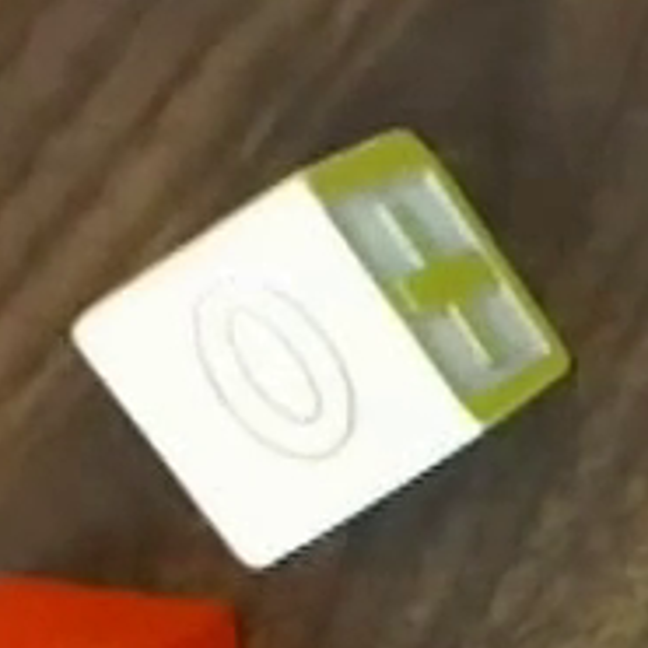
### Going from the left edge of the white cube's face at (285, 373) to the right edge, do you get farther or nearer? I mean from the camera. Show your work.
Normal (right, down, forward): [-0.40, 0.24, -0.88]
Result: nearer

